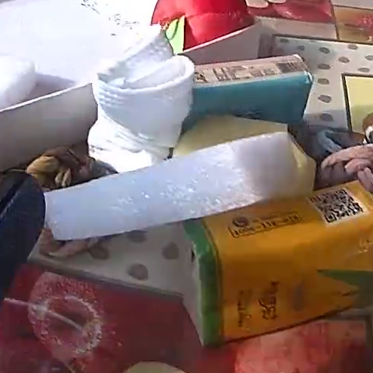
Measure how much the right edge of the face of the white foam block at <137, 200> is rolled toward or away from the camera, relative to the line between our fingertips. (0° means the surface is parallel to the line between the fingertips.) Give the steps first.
Normal (right, down, forward): [-0.41, 0.38, -0.83]
Line between the fingertips: [0.99, 0.02, -0.11]
Result: 18 degrees toward the camera
